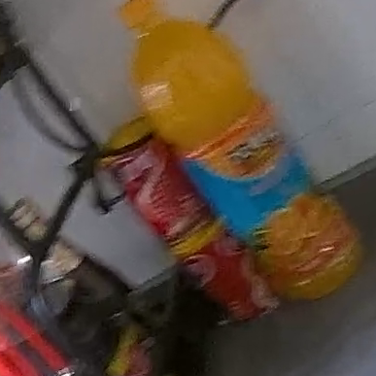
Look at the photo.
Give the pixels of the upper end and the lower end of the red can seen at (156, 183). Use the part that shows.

(117, 129) and (196, 236)

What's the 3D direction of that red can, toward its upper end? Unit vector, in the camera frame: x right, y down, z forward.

(-0.58, -0.76, -0.28)

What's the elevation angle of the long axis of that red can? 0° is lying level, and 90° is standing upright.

86 degrees

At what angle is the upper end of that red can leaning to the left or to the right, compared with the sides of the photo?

36 degrees left

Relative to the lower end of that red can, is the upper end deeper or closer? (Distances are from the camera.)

Closer

